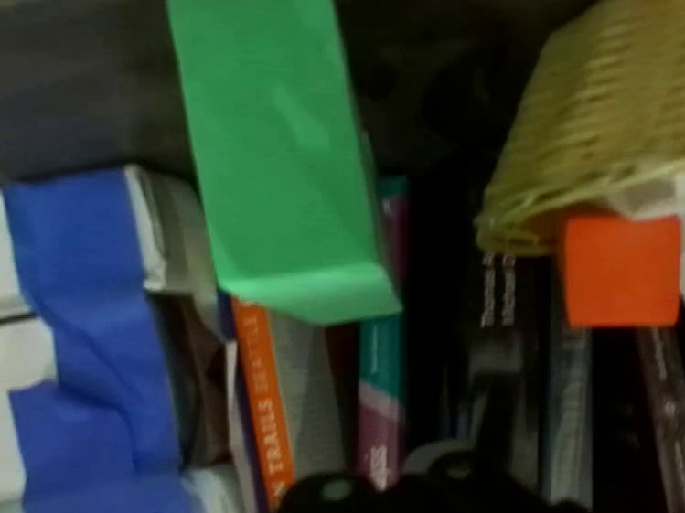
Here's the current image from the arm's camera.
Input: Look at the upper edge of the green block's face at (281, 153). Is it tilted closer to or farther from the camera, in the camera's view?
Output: farther
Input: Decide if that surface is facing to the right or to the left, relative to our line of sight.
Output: left
